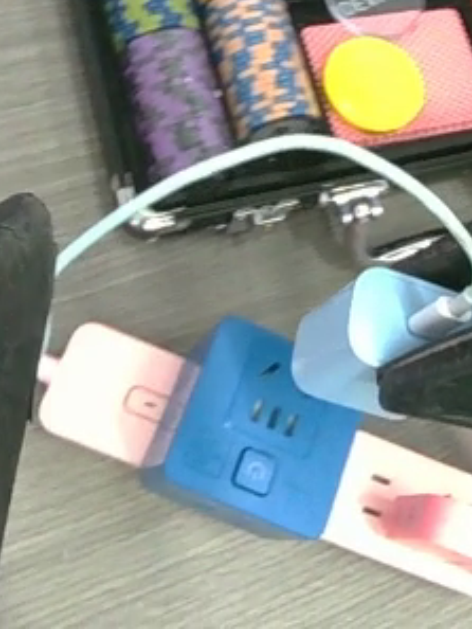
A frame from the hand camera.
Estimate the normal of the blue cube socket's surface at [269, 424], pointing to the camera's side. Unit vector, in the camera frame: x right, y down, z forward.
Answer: [0.21, -0.20, -0.96]
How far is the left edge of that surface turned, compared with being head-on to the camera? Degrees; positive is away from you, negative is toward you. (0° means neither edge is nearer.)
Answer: -14
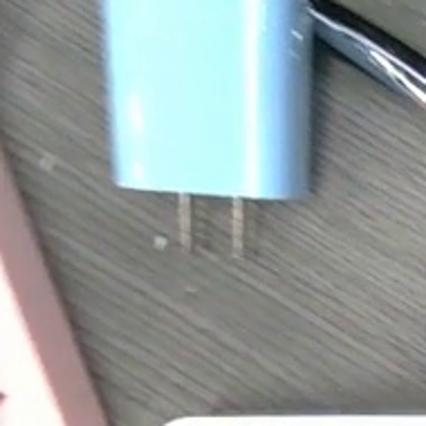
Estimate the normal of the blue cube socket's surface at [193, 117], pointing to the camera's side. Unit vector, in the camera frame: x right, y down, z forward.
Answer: [-0.35, 0.05, -0.94]
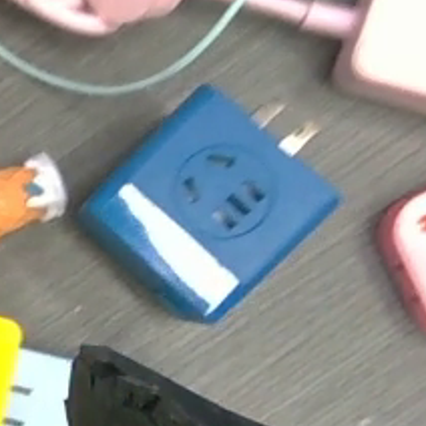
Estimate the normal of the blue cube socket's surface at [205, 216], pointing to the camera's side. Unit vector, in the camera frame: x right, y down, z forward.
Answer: [0.20, -0.10, -0.97]
